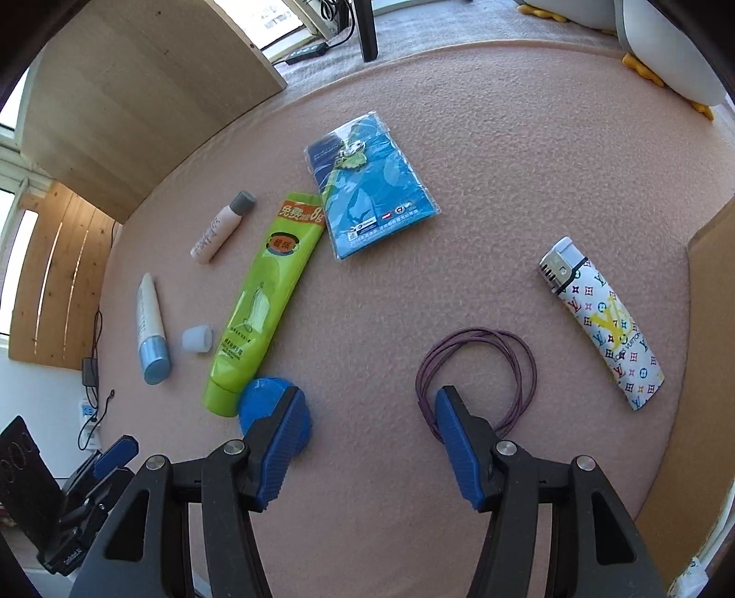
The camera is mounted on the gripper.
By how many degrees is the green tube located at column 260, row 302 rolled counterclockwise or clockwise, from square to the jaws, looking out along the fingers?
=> CW by 25°
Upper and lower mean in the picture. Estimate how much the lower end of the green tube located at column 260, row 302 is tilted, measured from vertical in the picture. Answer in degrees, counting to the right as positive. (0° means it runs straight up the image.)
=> -24
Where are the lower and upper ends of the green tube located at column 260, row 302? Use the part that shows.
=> column 217, row 414 and column 315, row 194
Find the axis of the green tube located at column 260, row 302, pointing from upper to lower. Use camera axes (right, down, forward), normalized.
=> (-0.40, 0.90, -0.17)
